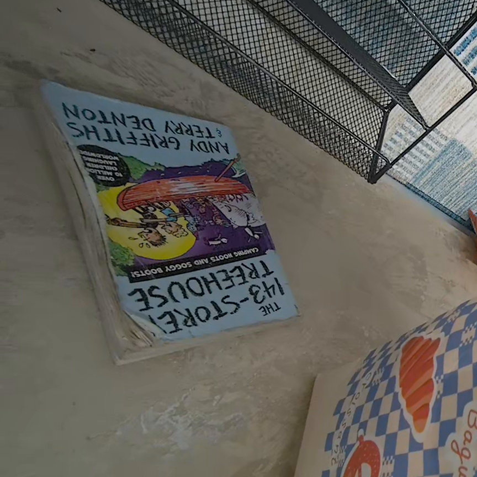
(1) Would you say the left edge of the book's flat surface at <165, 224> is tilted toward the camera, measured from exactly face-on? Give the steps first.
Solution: Normal (right, down, forward): x=0.44, y=-0.47, z=-0.76
Result: yes
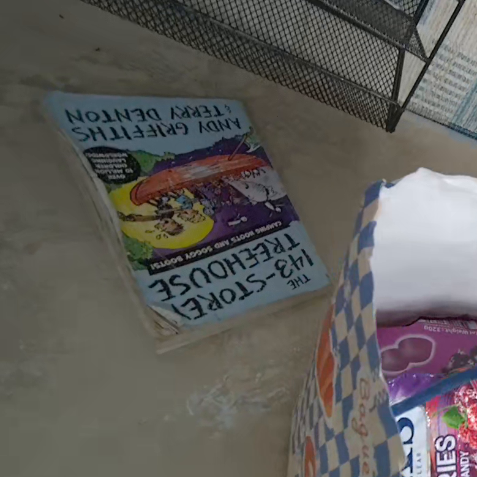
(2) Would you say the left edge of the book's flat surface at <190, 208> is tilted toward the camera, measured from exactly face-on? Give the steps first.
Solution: Normal (right, down, forward): x=0.20, y=-0.49, z=-0.85
Result: yes
